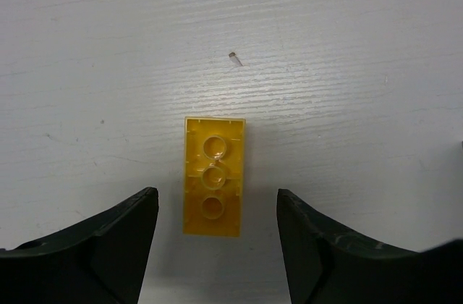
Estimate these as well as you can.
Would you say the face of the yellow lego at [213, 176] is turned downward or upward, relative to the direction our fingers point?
up
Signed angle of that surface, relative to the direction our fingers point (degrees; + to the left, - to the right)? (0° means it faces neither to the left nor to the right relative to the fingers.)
3
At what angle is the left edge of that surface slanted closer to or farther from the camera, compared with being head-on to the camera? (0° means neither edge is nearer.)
farther by 5 degrees
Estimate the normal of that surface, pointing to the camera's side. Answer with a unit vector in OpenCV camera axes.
x=-0.02, y=0.06, z=-1.00
